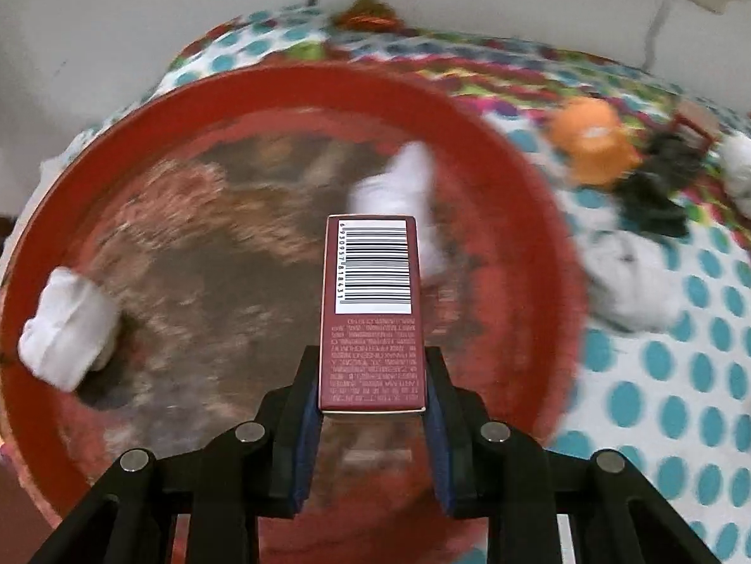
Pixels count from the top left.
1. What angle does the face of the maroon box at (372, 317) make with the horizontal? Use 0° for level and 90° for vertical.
5 degrees
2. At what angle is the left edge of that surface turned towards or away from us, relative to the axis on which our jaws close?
0 degrees
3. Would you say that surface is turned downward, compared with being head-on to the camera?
no
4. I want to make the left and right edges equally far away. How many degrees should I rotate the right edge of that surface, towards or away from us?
turn it 1 degree towards us
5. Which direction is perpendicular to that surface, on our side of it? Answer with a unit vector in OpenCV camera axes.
[0.02, -0.42, -0.91]
